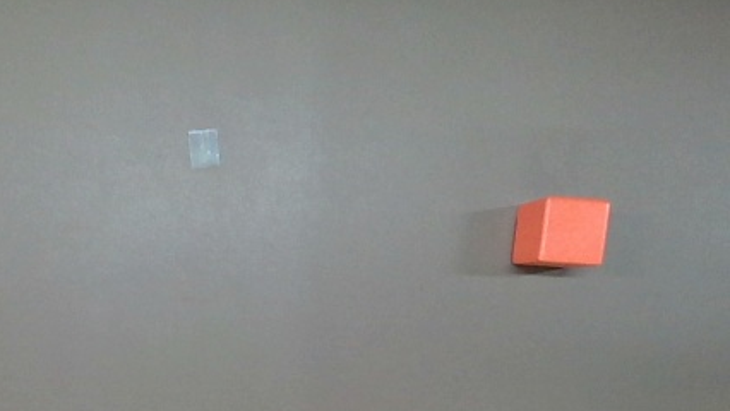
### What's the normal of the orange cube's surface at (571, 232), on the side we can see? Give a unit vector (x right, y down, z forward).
x=0.21, y=-0.08, z=-0.97

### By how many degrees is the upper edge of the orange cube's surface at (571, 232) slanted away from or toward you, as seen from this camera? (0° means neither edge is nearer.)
away by 1 degree

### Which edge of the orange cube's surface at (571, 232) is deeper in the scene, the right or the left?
right

